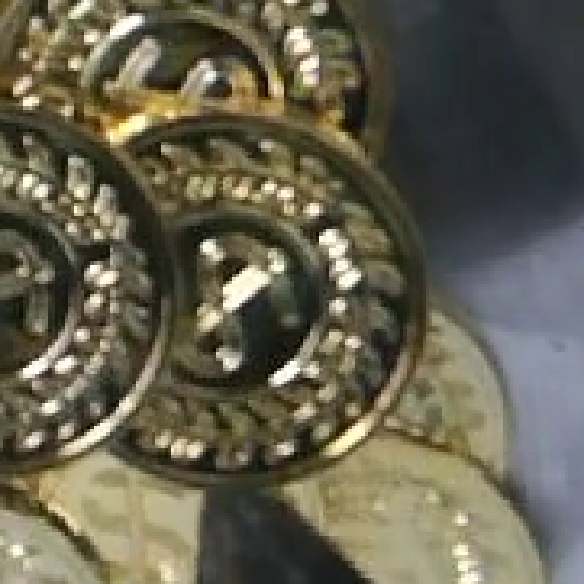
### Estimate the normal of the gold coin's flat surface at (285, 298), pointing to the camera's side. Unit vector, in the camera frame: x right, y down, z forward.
[0.10, 0.27, -0.96]

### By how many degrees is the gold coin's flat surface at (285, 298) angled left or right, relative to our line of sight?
Right by 6 degrees

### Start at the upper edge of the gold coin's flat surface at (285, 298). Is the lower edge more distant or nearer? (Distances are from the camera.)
More distant

